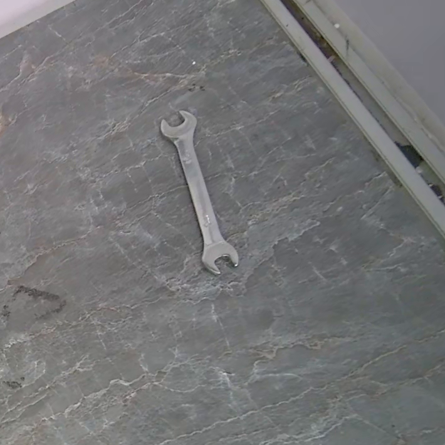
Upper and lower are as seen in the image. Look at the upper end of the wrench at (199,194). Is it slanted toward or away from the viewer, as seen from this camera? Away
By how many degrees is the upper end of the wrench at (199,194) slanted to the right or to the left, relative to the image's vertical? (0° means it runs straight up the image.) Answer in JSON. {"direction": "left", "degrees": 17}
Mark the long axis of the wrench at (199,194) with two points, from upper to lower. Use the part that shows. (175,113) and (222,273)
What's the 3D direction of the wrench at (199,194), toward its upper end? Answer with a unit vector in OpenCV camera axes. [-0.27, -0.83, 0.48]
